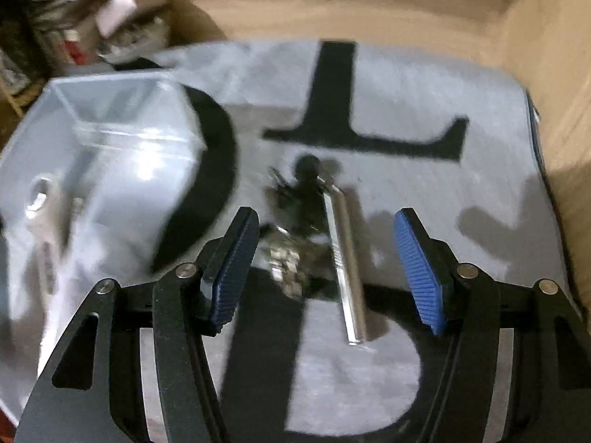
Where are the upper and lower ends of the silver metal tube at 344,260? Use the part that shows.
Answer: 330,175 and 359,344
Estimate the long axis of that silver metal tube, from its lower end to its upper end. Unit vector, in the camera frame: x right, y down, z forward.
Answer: [-0.07, -0.90, 0.43]
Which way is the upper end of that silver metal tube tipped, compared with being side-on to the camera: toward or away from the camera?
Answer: Away from the camera
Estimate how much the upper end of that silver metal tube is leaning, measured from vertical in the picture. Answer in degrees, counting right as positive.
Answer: -10
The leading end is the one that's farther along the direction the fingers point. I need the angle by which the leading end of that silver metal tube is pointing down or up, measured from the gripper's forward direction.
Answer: Up by 35 degrees
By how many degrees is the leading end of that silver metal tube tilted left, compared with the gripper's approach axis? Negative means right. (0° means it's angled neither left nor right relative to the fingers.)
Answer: 9
